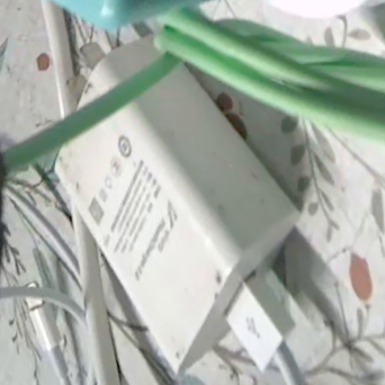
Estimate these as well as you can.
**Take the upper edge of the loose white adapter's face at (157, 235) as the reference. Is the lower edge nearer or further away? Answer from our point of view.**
further away

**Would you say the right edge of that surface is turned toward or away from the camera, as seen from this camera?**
toward

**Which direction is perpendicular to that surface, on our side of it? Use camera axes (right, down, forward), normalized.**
x=-0.70, y=0.34, z=-0.63

